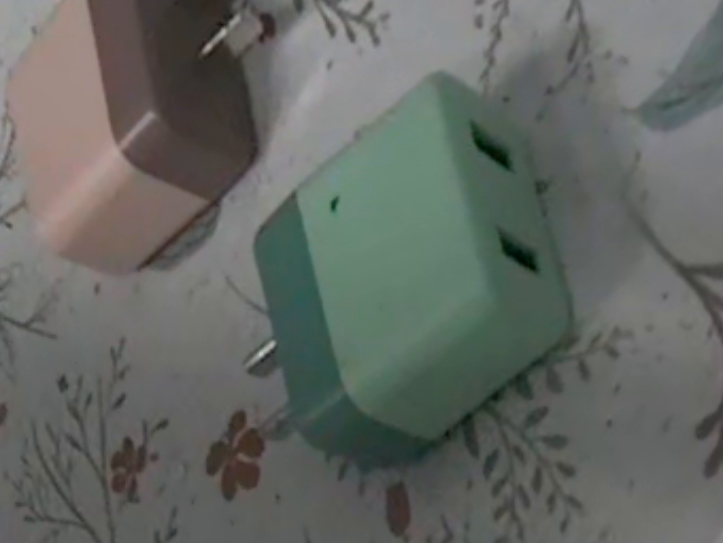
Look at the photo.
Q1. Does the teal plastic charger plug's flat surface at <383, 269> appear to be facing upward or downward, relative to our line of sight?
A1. Upward

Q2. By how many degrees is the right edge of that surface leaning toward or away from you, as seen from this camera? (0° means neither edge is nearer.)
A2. Toward me by 41°

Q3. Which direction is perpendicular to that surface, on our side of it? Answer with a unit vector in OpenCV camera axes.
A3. x=-0.64, y=-0.28, z=-0.72

